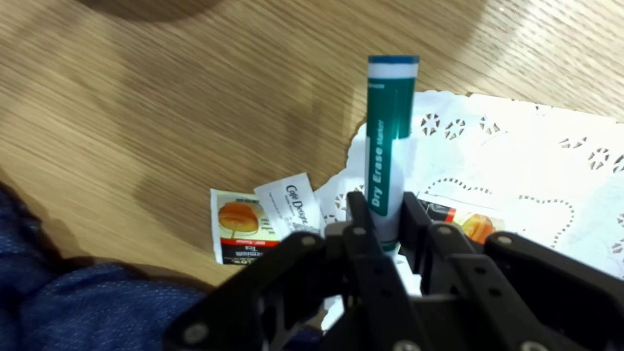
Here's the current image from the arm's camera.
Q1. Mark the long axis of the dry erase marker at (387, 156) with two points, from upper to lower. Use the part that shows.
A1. (393, 55) and (381, 253)

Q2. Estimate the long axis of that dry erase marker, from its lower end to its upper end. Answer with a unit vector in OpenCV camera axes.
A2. (-0.04, -0.90, -0.43)

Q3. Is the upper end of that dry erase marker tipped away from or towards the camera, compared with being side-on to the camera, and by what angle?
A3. Towards by 24 deg.

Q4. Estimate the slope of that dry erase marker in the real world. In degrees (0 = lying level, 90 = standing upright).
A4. 1 deg.

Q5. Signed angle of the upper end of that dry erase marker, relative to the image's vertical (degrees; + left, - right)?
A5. -3

